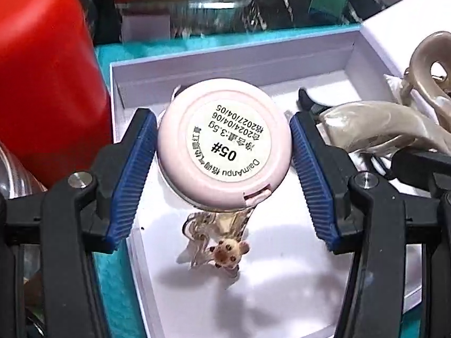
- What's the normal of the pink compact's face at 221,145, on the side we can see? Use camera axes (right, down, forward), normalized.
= (0.19, -0.20, -0.96)
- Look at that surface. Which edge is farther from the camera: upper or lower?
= upper
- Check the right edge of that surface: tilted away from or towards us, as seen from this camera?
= away
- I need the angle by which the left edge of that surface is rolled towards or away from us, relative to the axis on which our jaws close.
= towards by 9 degrees
